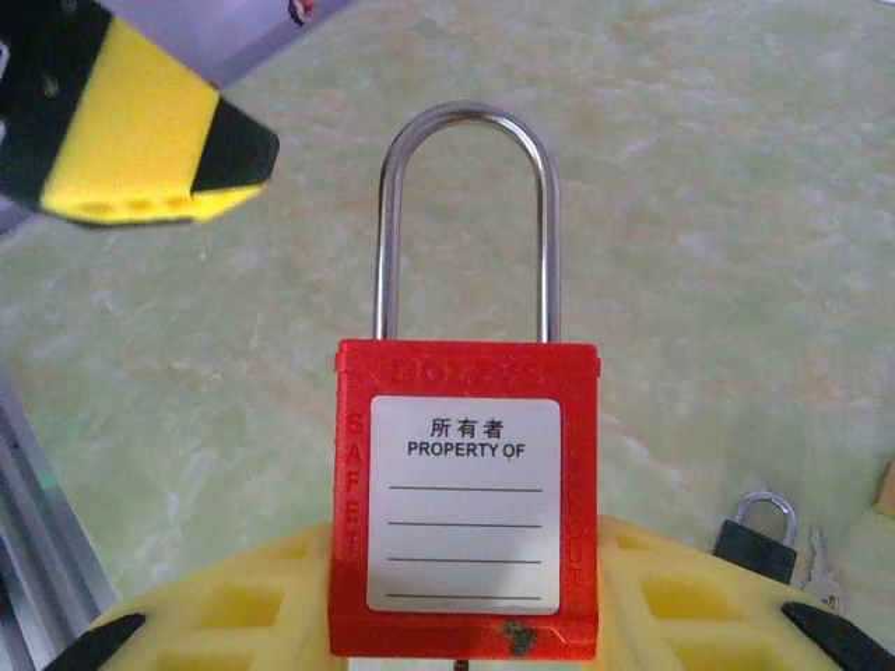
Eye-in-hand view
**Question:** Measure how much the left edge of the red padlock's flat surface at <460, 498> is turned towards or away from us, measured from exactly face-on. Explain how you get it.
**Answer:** Normal (right, down, forward): [0.00, -0.12, -0.99]
Result: 1° towards

